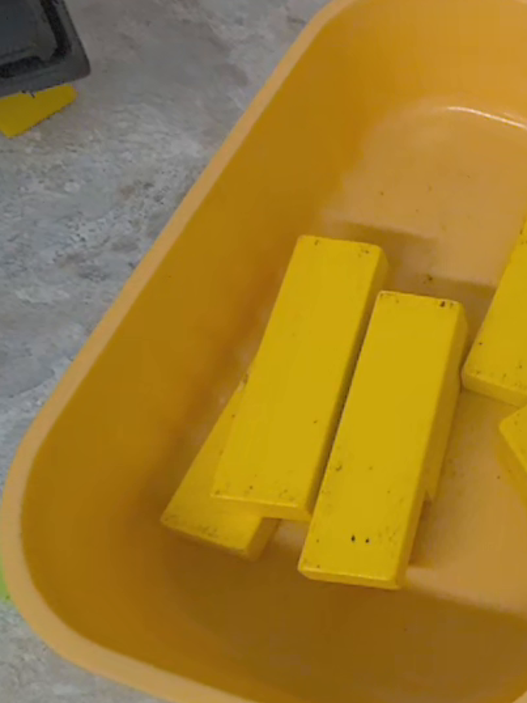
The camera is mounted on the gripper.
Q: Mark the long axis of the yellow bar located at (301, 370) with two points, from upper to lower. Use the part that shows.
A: (349, 237) and (249, 512)
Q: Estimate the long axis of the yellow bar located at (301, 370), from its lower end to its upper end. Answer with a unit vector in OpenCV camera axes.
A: (0.31, -0.89, 0.33)
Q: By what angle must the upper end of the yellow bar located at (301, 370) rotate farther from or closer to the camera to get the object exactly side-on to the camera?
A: turn it 19° closer to the camera
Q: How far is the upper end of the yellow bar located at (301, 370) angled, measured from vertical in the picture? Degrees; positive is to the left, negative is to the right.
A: -20
